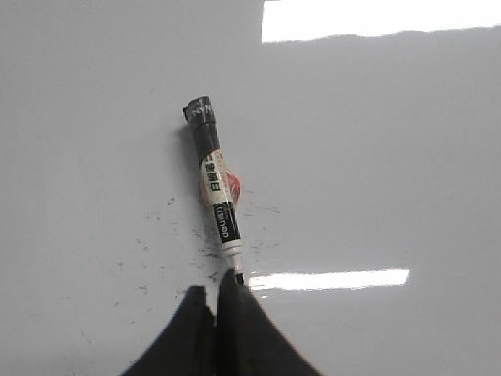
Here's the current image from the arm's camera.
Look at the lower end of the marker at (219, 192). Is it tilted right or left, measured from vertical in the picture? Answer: right
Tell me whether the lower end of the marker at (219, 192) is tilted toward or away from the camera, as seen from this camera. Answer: toward the camera
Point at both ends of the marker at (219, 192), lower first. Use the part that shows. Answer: (242, 284) and (195, 98)
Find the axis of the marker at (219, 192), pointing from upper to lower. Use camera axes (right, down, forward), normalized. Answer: (0.25, 0.95, -0.19)
